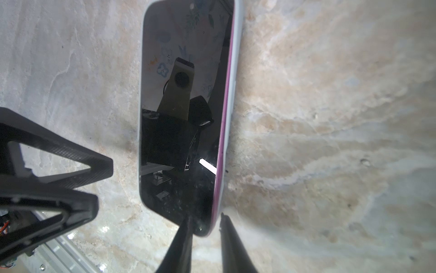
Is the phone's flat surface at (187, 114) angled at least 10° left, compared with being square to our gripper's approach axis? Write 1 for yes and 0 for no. 1
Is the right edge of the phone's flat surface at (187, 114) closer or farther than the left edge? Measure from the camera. closer
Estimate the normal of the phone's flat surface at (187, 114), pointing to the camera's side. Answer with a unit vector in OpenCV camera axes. [-0.24, 0.11, -0.96]
